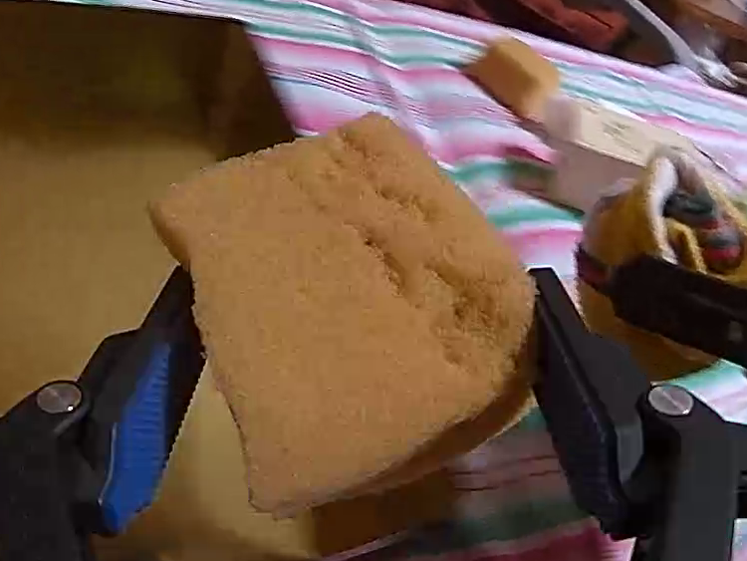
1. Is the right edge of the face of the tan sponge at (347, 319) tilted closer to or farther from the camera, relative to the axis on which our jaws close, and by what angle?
6° farther
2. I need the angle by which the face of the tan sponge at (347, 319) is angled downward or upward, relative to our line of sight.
28° up
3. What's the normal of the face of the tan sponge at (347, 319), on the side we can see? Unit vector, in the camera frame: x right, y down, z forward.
[0.13, -0.52, -0.84]
